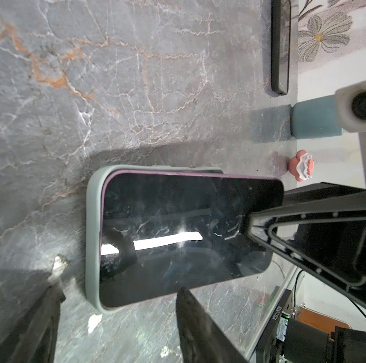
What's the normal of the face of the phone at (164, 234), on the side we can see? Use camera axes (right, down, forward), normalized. x=0.68, y=0.13, z=-0.72
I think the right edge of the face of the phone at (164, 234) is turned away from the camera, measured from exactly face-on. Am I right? yes
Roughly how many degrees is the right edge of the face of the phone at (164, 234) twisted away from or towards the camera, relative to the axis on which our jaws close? 24 degrees away from the camera
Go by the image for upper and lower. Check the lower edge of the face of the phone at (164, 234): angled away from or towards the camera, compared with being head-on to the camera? away from the camera
